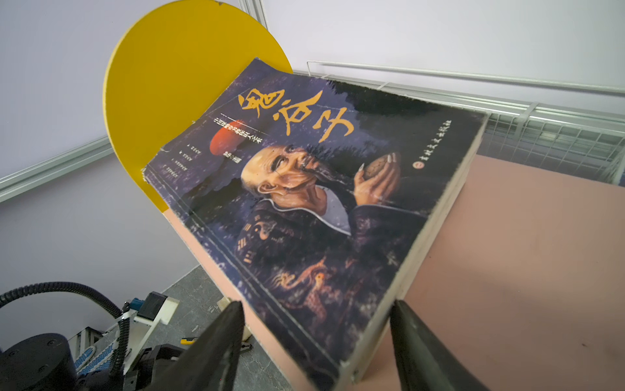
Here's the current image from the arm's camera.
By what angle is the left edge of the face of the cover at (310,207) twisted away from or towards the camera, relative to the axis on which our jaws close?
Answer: Away from the camera by 16 deg
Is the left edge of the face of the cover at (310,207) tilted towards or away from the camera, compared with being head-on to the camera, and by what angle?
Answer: Away from the camera by 20 deg
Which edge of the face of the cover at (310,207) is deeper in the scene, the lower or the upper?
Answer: The upper edge
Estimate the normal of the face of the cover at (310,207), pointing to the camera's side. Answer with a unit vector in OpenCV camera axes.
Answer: x=-0.28, y=-0.56, z=-0.78
